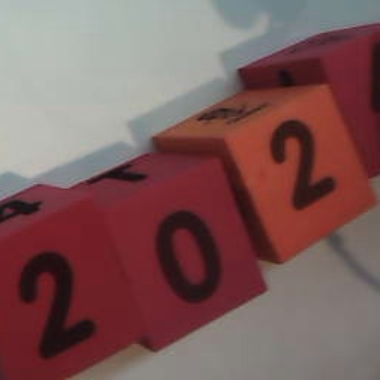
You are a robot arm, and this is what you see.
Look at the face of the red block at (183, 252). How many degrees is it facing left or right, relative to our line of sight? Right by 33°.
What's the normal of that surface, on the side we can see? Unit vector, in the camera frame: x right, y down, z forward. x=0.55, y=0.07, z=-0.83
